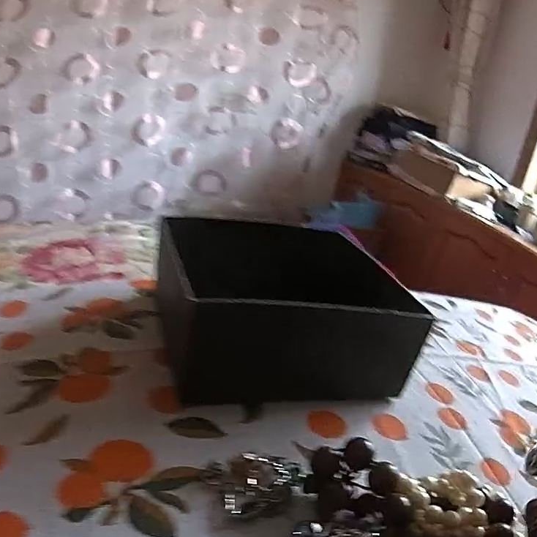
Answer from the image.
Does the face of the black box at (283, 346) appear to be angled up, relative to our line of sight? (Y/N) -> N
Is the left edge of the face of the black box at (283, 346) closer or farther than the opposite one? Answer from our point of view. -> Closer.
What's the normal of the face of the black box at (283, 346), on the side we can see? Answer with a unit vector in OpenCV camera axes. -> x=0.27, y=0.42, z=-0.87
